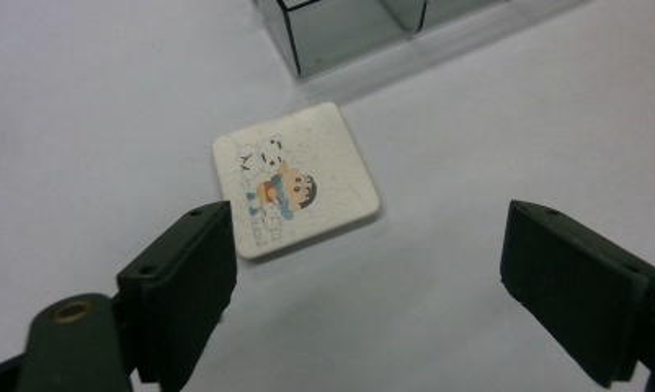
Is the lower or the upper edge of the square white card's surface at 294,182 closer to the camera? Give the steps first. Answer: Normal (right, down, forward): x=-0.03, y=-0.39, z=-0.92
Result: lower
